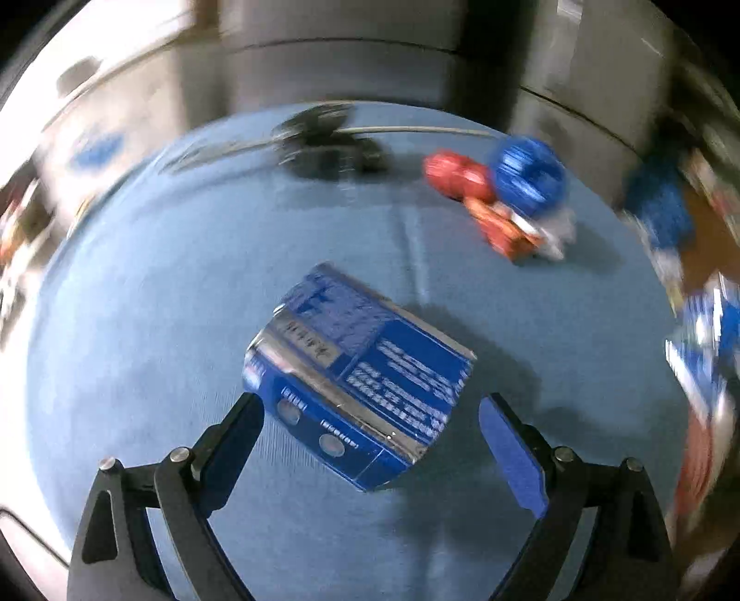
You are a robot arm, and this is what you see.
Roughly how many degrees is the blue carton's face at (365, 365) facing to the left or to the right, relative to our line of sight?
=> to the right by 4°
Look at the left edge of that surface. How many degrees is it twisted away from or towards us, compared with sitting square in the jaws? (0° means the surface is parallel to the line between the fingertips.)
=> towards us by 3°
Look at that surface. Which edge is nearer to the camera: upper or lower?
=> the lower edge
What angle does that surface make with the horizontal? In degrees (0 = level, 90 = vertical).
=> 1°
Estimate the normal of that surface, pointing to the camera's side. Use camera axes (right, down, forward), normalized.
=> (0.07, -0.60, -0.80)
